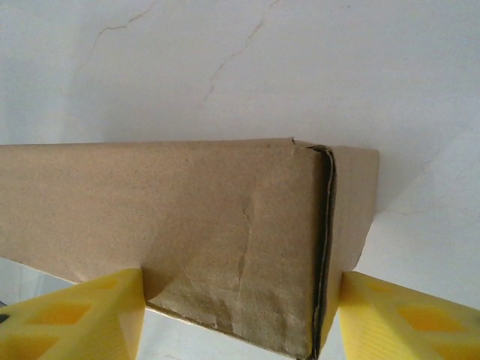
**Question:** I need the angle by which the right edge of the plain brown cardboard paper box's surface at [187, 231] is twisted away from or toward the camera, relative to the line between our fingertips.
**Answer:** Toward the camera by 29 degrees.

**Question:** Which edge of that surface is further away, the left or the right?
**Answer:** The left edge.

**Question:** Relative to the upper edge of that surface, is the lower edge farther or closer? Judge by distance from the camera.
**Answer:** Farther.

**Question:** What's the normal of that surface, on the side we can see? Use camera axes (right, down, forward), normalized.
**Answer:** [-0.49, 0.08, -0.87]

